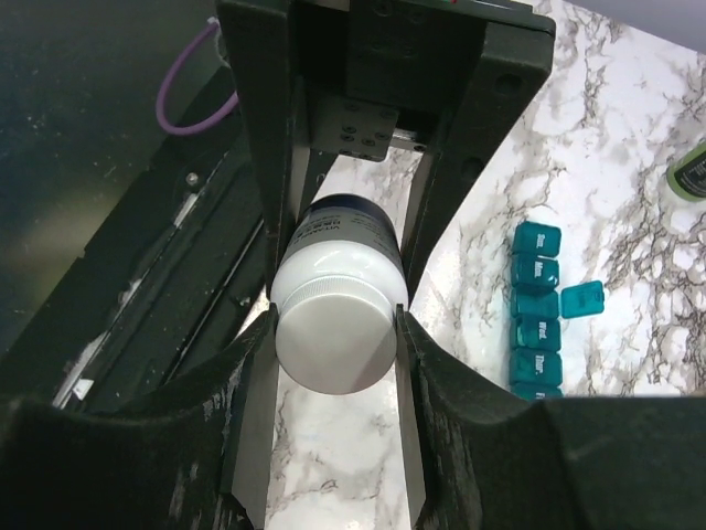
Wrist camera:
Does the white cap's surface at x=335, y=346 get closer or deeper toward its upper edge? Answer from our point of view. Closer.
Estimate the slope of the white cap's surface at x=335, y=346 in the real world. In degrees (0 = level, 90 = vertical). 40°.
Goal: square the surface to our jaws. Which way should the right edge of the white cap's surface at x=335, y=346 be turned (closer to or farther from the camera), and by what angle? Turn it 3° closer to the camera.
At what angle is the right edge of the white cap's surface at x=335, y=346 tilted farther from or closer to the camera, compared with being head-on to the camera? 1° farther from the camera.
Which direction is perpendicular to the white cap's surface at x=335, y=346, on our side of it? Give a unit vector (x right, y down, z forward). x=0.06, y=0.35, z=-0.94
